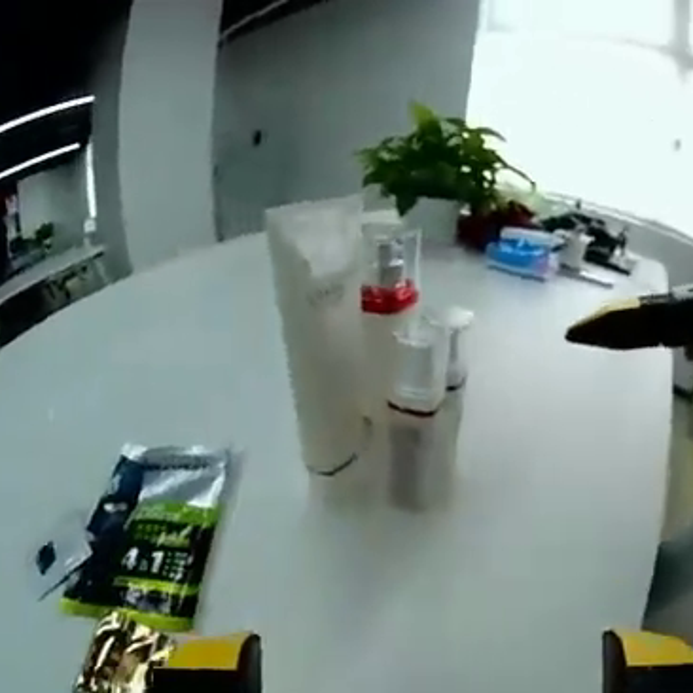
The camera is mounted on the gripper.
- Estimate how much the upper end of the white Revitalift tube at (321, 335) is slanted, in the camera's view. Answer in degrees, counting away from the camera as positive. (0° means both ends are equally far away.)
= -26
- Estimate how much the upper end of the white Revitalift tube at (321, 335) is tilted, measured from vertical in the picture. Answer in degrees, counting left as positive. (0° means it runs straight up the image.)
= 6
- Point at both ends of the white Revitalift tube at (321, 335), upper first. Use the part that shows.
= (310, 198) and (340, 473)
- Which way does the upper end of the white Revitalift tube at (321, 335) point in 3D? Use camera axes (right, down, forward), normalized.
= (-0.08, -0.90, -0.43)
